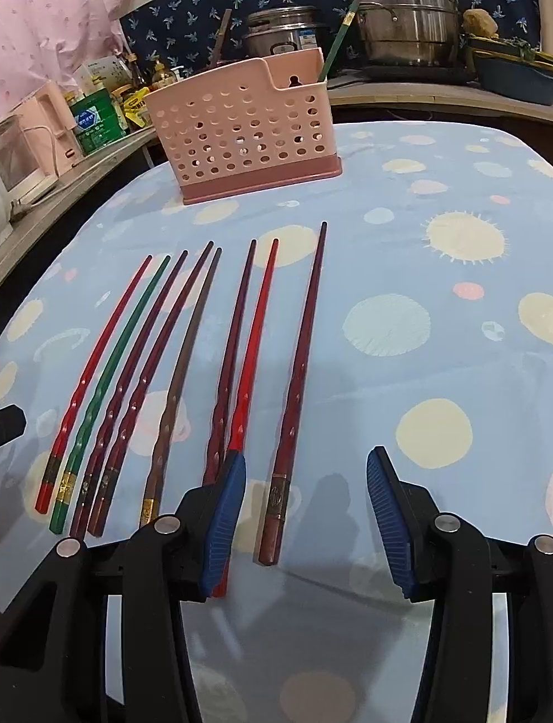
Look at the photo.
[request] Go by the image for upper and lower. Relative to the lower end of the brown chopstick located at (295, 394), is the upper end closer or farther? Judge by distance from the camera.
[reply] farther
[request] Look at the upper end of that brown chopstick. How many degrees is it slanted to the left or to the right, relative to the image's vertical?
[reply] to the right by 10°
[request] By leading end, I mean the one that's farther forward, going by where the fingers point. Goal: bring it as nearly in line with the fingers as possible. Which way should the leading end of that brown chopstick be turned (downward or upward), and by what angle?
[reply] turn it downward by 41°
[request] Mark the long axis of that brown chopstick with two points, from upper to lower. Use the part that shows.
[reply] (325, 222) and (267, 565)
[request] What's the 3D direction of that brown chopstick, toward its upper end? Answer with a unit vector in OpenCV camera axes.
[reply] [0.18, -0.80, 0.57]
